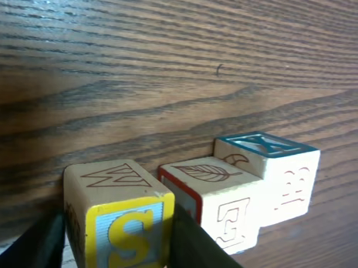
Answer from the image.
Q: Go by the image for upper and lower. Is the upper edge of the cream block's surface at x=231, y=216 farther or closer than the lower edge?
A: Closer.
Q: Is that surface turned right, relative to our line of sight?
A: Yes.
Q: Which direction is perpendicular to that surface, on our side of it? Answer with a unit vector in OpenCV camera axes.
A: (0.57, 0.20, -0.79)
